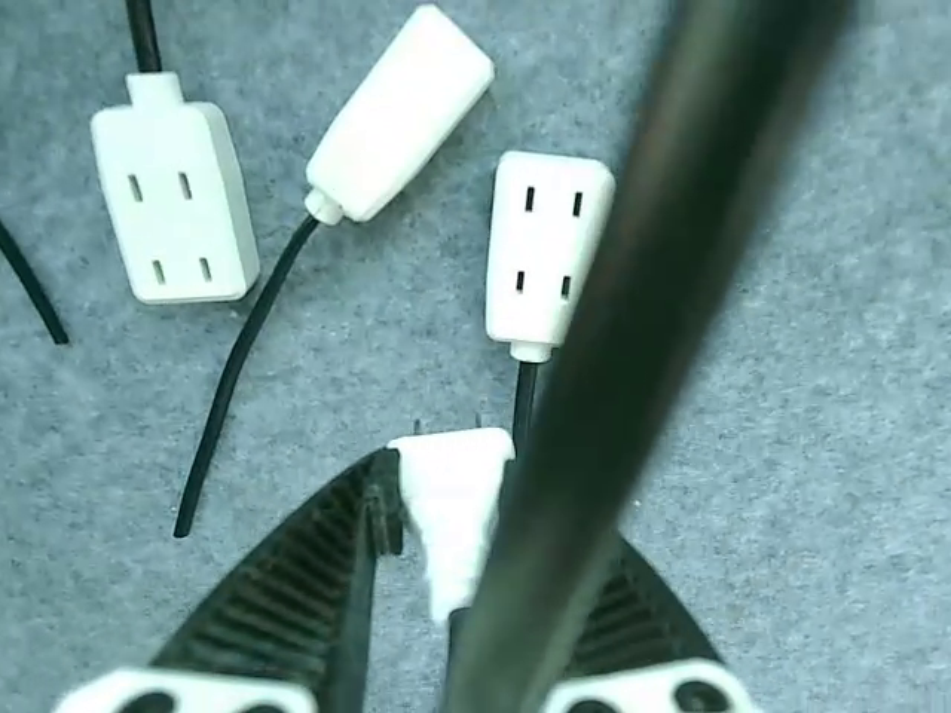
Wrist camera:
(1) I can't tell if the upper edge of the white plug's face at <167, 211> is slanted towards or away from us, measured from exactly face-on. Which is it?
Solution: Towards.
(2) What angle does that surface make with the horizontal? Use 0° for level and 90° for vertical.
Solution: 4 deg.
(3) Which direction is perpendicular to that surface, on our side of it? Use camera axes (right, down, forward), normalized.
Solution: [0.05, 0.41, -0.91]
